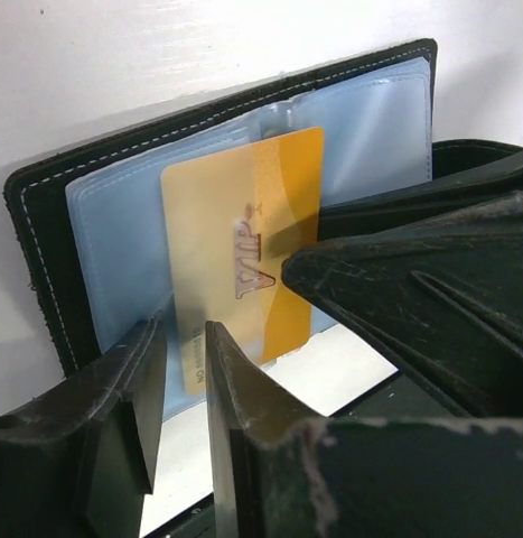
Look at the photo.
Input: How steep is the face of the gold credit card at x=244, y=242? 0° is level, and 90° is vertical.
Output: 4 deg
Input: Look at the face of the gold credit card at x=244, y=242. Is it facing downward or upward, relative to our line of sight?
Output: Downward
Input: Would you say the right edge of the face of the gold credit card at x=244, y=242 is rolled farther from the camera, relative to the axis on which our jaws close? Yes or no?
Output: Yes
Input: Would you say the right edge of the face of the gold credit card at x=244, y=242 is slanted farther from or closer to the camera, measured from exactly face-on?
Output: Farther from the camera
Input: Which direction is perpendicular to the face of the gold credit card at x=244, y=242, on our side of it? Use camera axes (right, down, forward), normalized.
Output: [0.57, 0.41, -0.71]
